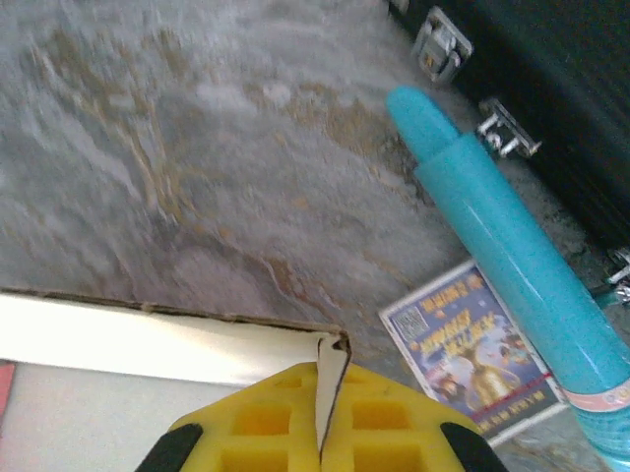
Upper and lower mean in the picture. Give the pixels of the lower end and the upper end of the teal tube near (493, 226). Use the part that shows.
(609, 391) and (395, 89)

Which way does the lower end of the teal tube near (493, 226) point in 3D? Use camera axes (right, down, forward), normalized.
[0.58, 0.81, 0.00]

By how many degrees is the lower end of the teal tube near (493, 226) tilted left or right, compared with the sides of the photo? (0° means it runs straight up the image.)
right by 35°

